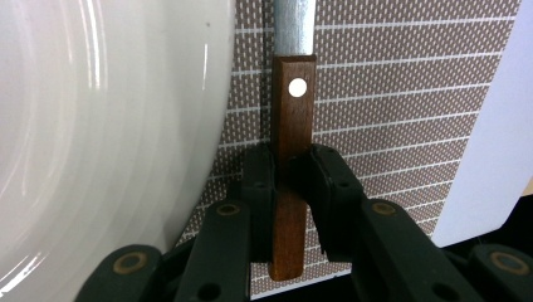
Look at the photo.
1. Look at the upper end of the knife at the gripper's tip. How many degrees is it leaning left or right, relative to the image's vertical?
2 deg right
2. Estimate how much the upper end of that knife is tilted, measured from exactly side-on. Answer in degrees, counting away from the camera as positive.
-26
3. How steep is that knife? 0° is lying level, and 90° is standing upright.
5 deg
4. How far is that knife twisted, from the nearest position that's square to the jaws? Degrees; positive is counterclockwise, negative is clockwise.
0
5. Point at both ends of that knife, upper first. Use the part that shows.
x=294, y=0 and x=284, y=280
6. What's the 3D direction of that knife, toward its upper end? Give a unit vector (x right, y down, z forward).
[0.00, -0.93, -0.38]
